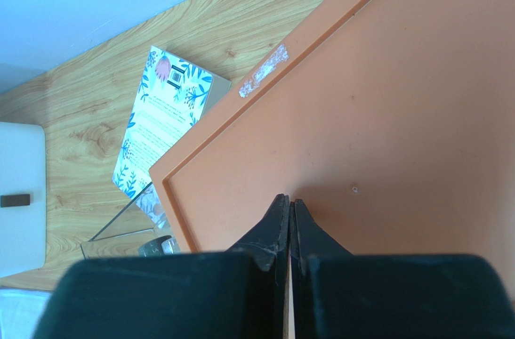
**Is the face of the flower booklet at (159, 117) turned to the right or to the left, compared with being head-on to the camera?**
Left.

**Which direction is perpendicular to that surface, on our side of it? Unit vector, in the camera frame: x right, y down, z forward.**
x=-0.61, y=0.00, z=-0.79

